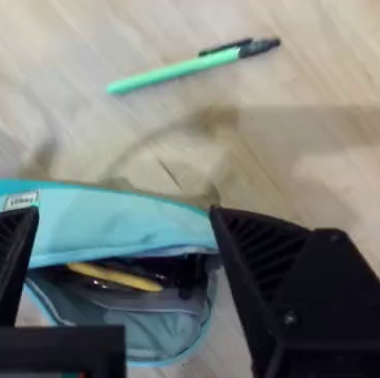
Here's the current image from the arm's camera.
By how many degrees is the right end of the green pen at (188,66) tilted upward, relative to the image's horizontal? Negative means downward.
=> 17
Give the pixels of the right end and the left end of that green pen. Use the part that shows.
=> (279,38) and (107,91)
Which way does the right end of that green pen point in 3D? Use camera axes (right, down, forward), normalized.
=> (0.97, -0.23, -0.05)
